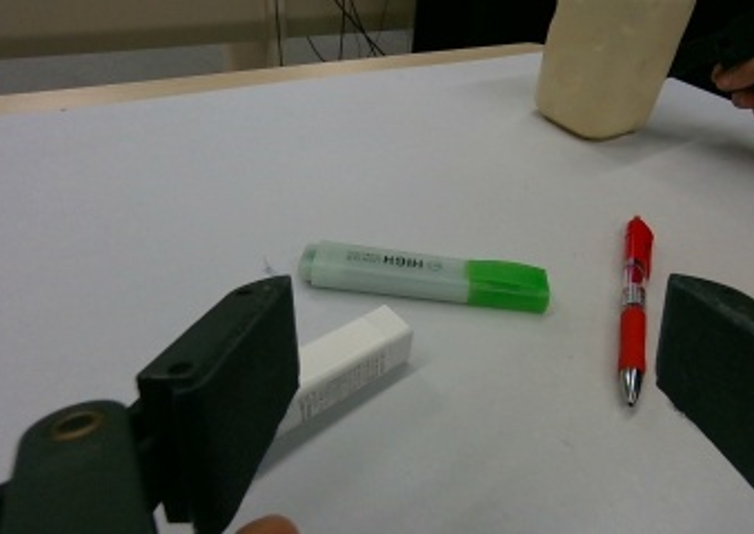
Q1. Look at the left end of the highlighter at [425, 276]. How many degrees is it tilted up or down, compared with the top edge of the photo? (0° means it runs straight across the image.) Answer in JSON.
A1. {"direction": "up", "degrees": 7}

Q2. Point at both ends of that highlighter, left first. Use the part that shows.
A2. [299, 261] and [549, 291]

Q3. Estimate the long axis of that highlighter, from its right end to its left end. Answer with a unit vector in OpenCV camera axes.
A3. x=-0.99, y=-0.12, z=0.08

